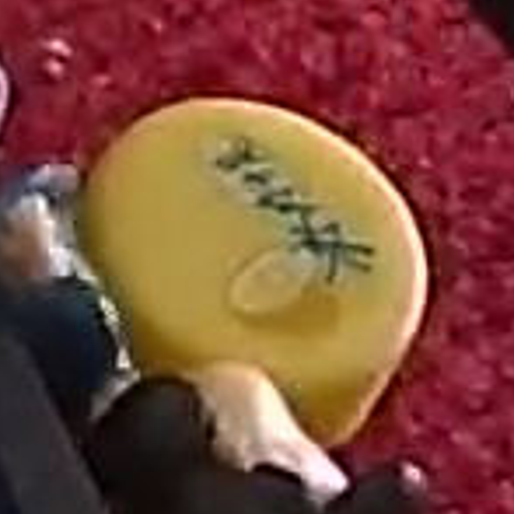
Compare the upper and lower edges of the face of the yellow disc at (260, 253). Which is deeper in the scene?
Upper.

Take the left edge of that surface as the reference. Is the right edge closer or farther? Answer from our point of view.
Farther.

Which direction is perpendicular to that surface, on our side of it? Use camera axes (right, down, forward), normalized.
x=0.37, y=-0.57, z=-0.73

